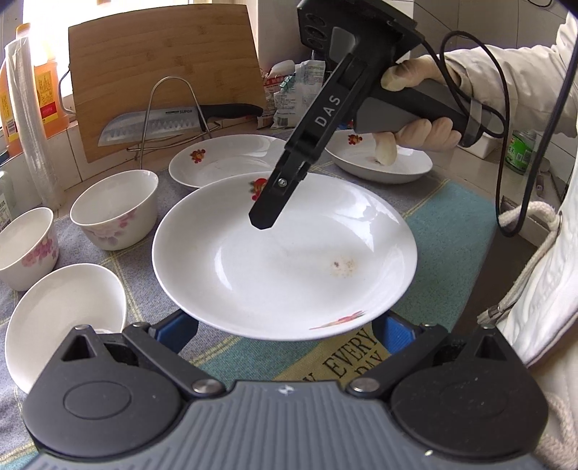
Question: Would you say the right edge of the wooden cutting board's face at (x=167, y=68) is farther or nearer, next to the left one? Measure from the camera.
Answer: farther

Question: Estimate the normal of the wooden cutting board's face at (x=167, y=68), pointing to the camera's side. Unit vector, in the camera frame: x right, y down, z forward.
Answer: (0.64, 0.21, -0.74)

